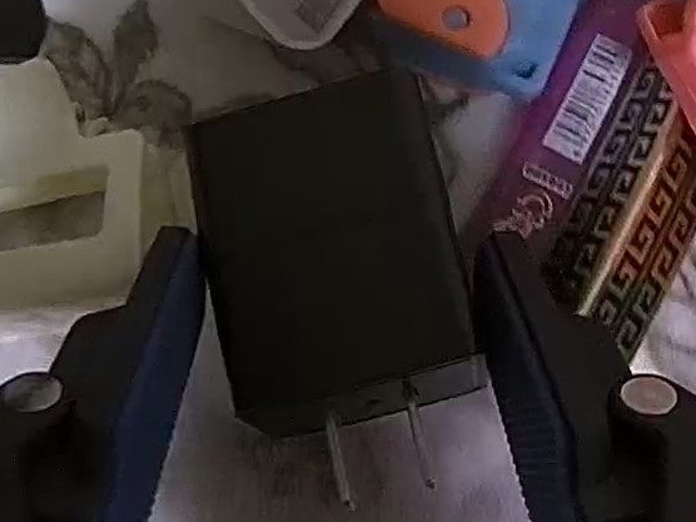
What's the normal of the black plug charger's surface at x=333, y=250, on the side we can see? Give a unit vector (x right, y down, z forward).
x=-0.23, y=-0.28, z=-0.93
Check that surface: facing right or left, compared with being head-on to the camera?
Left.
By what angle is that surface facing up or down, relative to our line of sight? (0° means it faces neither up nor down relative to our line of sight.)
Up by 17°.
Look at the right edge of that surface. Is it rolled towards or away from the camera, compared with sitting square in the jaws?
Towards.
